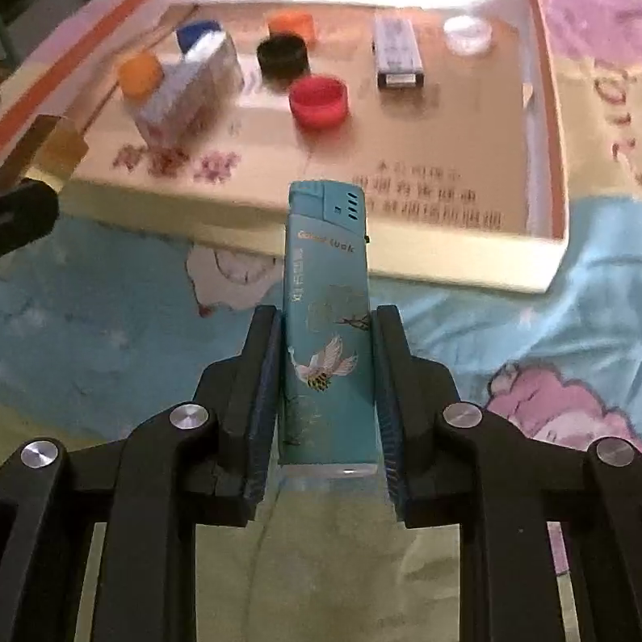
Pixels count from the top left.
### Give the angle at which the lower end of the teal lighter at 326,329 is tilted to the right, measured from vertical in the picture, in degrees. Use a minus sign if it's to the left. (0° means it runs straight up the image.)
1

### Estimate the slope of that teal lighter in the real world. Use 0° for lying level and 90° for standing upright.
10°

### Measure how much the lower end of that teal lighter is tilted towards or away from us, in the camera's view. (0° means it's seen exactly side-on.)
20° towards

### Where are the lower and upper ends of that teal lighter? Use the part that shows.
329,476 and 323,180

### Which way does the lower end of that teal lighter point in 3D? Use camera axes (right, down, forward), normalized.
[0.01, 0.95, -0.32]

